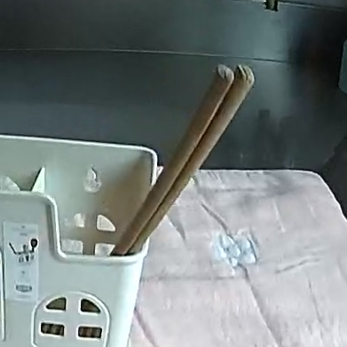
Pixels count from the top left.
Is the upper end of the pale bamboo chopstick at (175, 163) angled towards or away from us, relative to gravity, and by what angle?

towards by 22°

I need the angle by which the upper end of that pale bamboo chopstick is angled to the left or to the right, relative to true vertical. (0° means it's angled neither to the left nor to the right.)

right by 19°

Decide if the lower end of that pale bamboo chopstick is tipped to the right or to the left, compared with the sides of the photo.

left

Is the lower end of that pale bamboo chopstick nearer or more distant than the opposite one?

more distant

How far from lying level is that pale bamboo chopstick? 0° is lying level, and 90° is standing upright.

62°

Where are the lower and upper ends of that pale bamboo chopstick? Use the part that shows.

(115, 256) and (229, 68)

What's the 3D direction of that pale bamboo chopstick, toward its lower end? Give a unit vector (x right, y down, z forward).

(-0.38, 0.57, 0.73)

